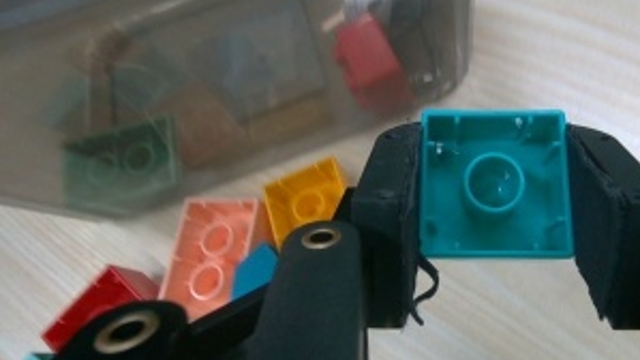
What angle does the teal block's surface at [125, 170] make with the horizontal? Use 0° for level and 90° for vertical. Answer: 86°
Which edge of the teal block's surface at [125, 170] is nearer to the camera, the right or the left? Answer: the left edge
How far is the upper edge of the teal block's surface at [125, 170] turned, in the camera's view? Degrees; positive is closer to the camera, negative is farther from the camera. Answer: 62
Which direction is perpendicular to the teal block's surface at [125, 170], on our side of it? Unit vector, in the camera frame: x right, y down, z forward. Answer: [0.27, 0.89, -0.38]
